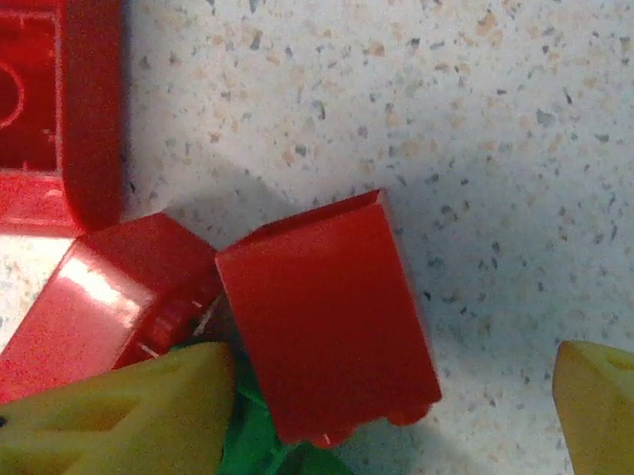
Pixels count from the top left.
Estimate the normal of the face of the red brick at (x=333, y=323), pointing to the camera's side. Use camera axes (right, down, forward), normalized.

x=-0.12, y=0.18, z=-0.98

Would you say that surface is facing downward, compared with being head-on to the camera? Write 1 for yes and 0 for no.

1

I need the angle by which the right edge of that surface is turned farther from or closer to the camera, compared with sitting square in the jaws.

2° farther

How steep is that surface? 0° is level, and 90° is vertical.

2°

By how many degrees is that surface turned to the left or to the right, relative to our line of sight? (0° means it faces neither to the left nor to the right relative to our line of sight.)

5° left

